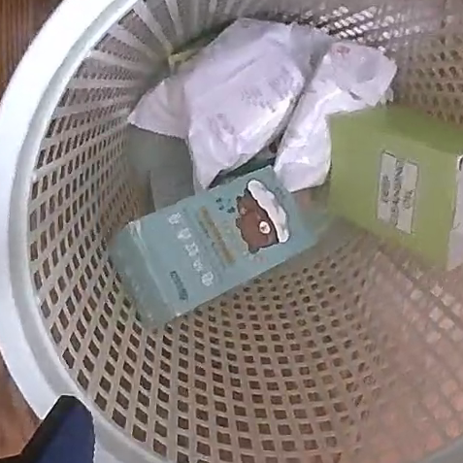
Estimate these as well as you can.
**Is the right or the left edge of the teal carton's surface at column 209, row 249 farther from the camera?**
Right

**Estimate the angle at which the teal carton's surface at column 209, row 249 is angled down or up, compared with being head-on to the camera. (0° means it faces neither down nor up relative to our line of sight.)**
Up by 3 degrees

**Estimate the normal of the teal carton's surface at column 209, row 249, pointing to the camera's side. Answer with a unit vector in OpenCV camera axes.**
x=0.44, y=-0.08, z=-0.90

